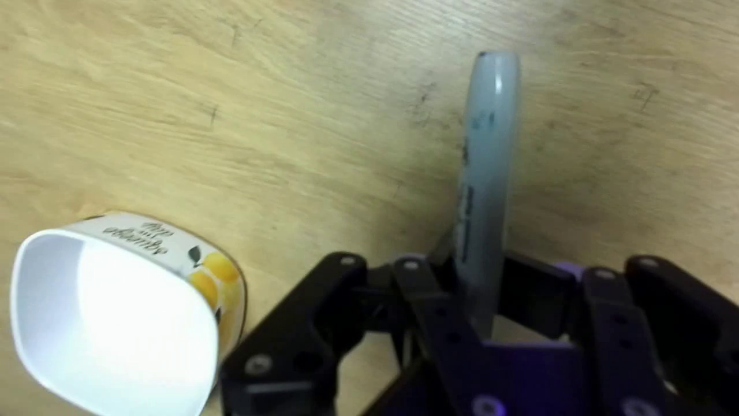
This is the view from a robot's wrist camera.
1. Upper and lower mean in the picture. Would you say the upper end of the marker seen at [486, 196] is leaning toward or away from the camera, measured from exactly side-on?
toward the camera
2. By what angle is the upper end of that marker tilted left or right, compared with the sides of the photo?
6° right
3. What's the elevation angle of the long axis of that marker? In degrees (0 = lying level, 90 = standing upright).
10°
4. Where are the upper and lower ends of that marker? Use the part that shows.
[501, 51] and [471, 336]
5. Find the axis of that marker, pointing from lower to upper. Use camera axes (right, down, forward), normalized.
[0.06, -0.98, -0.18]
